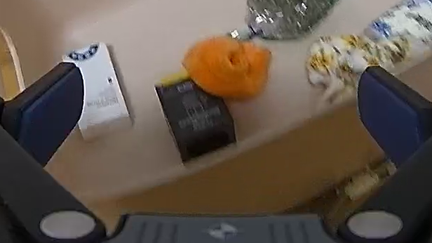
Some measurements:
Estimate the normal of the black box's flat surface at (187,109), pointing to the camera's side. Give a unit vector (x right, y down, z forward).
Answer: x=-0.17, y=-0.45, z=-0.88
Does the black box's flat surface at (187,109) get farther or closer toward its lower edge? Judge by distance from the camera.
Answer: closer
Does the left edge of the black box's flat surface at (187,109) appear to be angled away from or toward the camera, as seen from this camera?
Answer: away from the camera
